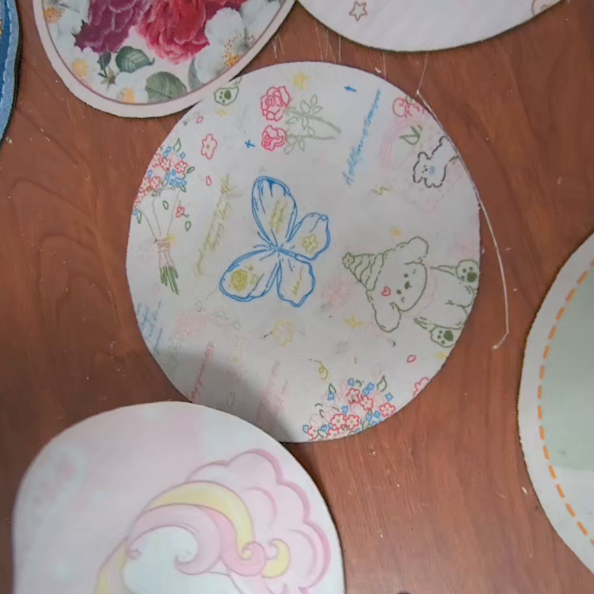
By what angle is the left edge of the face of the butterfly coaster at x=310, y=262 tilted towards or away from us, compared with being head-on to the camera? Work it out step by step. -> Normal (right, down, forward): x=-0.32, y=-0.15, z=-0.94
Result: 17 deg away
